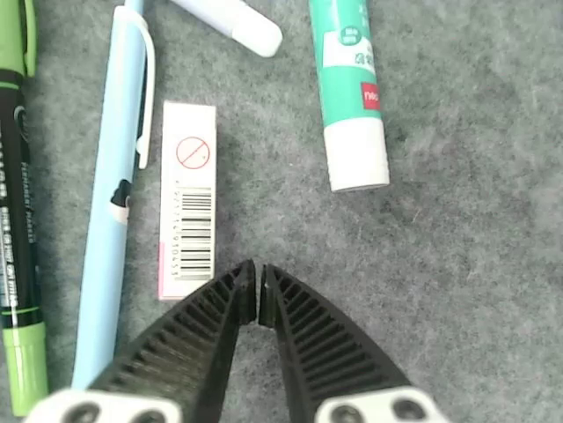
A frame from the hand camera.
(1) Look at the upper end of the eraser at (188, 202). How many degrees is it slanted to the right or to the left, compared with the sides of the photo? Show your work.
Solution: Ends: upper (192, 103); lower (183, 299)
Result: Right by 2 degrees
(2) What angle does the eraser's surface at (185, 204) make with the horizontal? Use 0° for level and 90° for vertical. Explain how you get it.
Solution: Normal (right, down, forward): (0.17, -0.05, -0.98)
Up: (0.16, -0.07, -0.98)
Result: 1 degree
